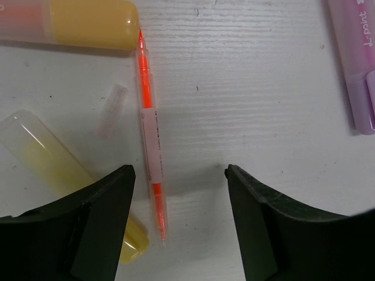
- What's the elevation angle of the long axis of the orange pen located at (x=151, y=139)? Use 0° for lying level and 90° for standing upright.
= 0 degrees
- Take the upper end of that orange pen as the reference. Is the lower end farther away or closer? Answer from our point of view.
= farther away
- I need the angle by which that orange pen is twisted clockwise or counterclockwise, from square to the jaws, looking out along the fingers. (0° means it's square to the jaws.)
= counterclockwise by 5 degrees
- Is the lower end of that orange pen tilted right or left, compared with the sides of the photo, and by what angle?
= right by 7 degrees
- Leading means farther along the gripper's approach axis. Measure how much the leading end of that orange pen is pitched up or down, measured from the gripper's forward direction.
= up by 54 degrees
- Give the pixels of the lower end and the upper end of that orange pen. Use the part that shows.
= (x=164, y=244) and (x=139, y=30)
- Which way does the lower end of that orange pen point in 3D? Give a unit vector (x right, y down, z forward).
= [0.07, 0.97, 0.25]
